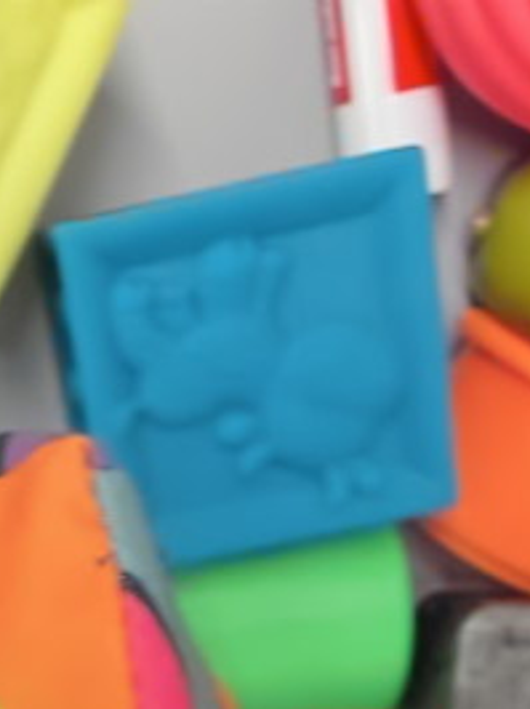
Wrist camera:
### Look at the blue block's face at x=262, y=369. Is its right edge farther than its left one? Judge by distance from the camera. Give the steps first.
Normal (right, down, forward): [0.22, 0.06, -0.97]
Result: yes

